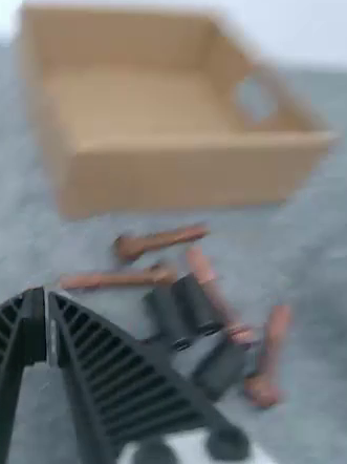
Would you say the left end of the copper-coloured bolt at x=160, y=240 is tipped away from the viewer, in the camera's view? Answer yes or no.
no
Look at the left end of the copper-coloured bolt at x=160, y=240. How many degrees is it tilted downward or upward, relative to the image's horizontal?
down by 13°
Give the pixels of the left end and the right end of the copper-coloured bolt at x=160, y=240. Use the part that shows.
x=114, y=251 and x=208, y=229
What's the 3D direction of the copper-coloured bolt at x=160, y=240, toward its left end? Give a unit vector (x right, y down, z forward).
(-0.73, 0.17, -0.66)
